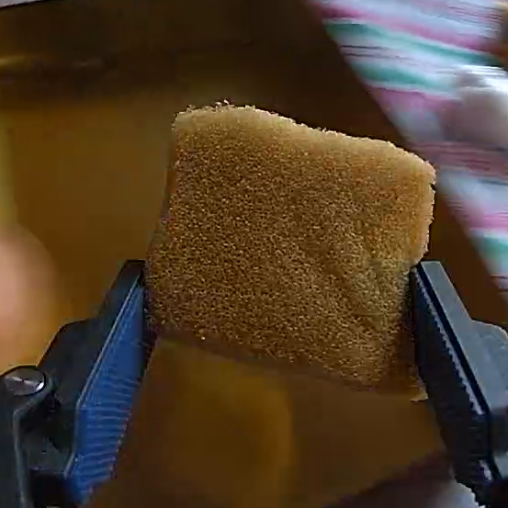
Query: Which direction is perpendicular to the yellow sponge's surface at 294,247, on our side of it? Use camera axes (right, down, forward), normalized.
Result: [-0.04, -0.08, -1.00]
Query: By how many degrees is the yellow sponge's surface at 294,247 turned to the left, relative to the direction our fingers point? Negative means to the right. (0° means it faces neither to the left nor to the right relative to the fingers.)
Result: 1
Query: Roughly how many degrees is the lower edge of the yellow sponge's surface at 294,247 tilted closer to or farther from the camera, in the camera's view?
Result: closer to the camera by 5 deg
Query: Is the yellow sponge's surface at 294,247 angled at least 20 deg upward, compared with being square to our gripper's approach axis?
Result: yes
